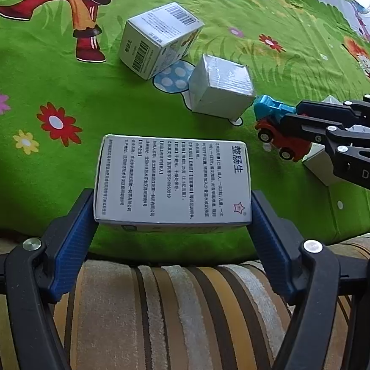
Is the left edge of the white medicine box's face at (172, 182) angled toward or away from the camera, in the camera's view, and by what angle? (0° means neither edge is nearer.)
Toward the camera by 6 deg
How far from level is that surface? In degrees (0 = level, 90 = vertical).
12 deg
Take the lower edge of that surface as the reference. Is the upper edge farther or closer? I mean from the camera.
Farther
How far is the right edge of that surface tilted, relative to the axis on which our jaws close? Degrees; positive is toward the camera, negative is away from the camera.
-5
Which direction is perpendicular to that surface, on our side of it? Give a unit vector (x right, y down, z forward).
[0.15, -0.28, -0.95]
